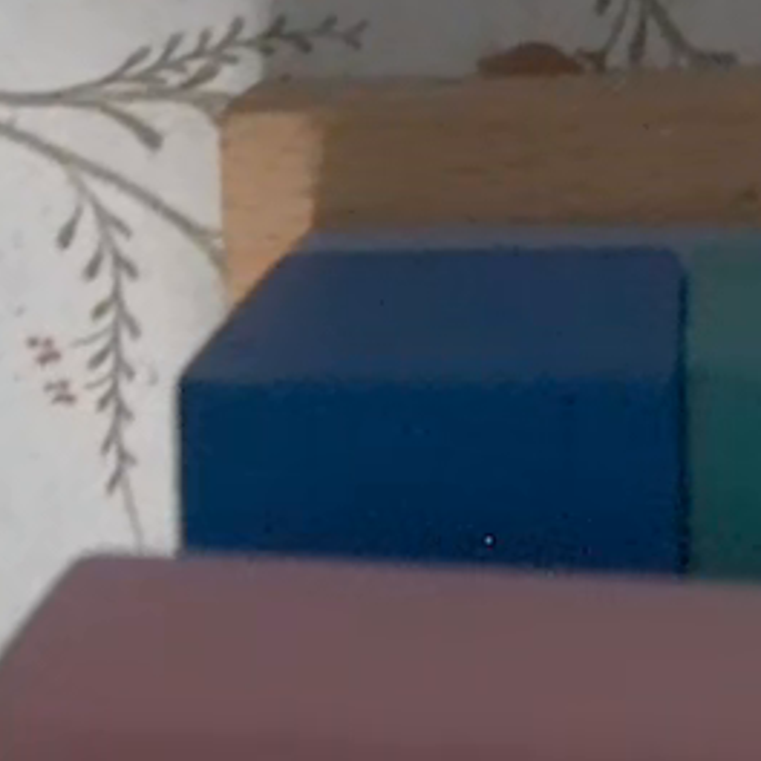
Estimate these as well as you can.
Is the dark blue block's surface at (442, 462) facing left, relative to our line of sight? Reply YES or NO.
YES
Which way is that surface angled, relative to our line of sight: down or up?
Down
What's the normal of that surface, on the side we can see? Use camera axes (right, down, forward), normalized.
[-0.18, 0.27, -0.94]
